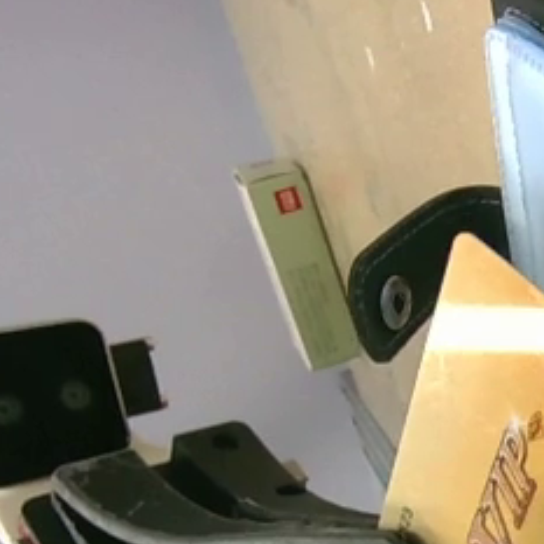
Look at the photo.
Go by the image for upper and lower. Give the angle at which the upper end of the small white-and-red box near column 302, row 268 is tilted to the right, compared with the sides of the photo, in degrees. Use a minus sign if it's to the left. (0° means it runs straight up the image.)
-18

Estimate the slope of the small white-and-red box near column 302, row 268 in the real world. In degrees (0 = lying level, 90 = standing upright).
0°

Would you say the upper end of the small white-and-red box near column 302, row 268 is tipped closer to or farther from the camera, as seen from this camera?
closer to the camera

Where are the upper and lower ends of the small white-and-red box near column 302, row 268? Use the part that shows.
column 267, row 162 and column 335, row 368

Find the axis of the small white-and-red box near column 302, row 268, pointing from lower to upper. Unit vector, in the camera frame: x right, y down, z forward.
(-0.29, -0.93, -0.25)

